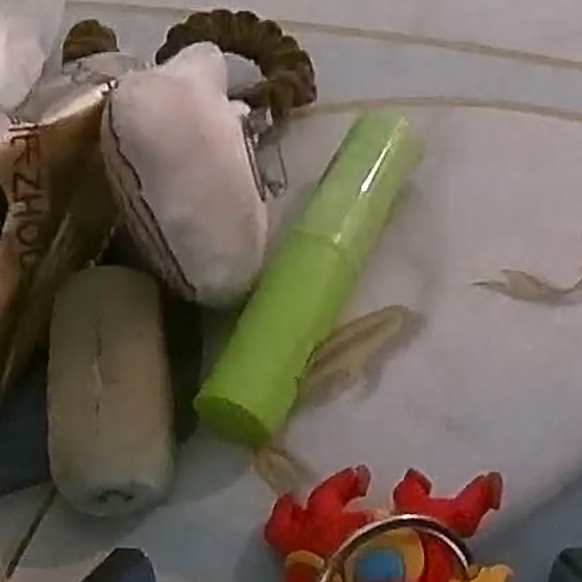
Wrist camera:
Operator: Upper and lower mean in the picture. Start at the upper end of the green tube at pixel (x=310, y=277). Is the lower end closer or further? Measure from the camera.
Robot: Closer.
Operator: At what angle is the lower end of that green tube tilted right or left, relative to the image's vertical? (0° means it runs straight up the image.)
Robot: 29° left.
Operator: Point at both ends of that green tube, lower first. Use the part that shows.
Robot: (x=221, y=436) and (x=401, y=118)
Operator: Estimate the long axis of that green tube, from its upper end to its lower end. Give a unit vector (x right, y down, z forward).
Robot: x=-0.42, y=0.73, z=-0.55
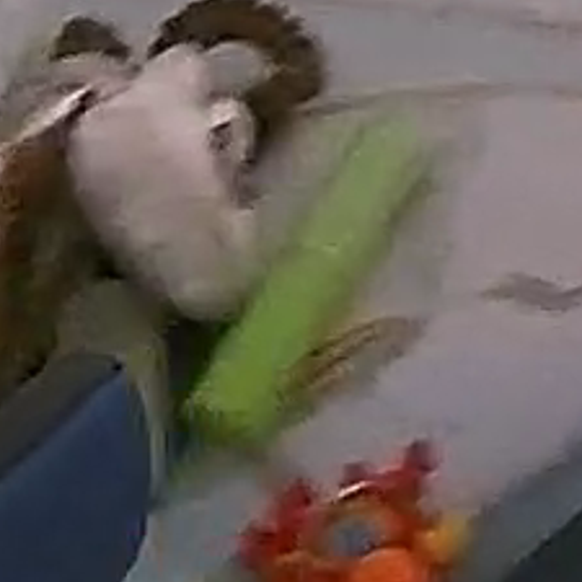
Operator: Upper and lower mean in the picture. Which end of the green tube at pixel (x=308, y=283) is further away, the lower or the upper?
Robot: Upper.
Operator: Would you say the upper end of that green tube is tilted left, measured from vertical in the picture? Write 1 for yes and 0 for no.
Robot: 0
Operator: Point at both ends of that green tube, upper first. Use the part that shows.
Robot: (x=409, y=124) and (x=208, y=441)
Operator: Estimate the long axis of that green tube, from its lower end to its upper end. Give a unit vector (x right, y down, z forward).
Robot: x=0.46, y=-0.72, z=0.51
